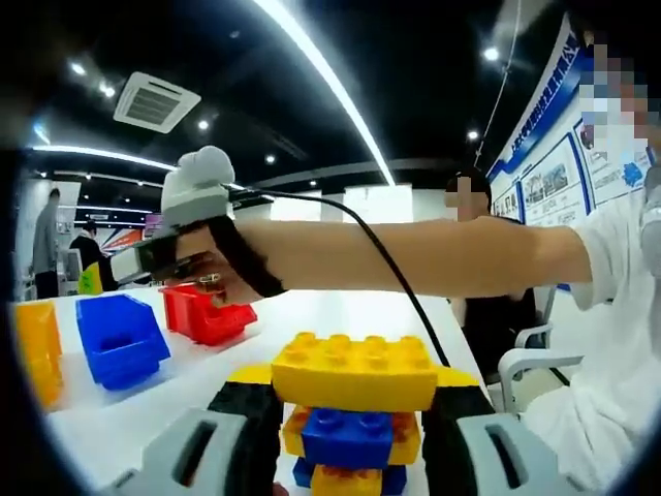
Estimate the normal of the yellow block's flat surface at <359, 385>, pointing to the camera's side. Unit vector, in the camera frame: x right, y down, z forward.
[-0.18, -0.01, -0.98]
